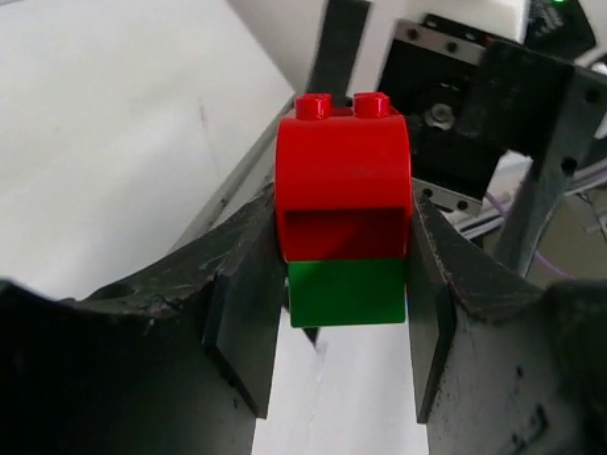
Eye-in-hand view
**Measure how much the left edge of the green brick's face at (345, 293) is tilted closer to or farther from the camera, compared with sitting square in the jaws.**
0 deg

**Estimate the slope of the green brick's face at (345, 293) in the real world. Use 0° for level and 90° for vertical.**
76 deg

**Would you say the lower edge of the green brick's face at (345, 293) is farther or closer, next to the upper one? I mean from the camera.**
Farther

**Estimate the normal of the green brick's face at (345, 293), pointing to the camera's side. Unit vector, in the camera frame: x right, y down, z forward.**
x=-0.12, y=0.40, z=-0.91

